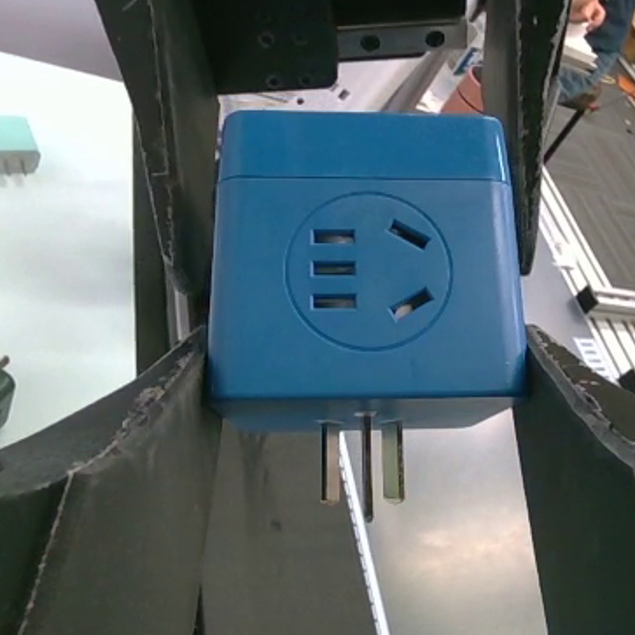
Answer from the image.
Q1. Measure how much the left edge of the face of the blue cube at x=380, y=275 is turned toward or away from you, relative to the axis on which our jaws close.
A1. Toward by 2 deg.

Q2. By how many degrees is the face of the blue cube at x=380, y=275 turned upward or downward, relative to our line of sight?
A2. Up by 21 deg.

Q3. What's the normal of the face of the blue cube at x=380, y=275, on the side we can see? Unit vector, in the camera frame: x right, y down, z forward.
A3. [-0.05, -0.30, -0.95]

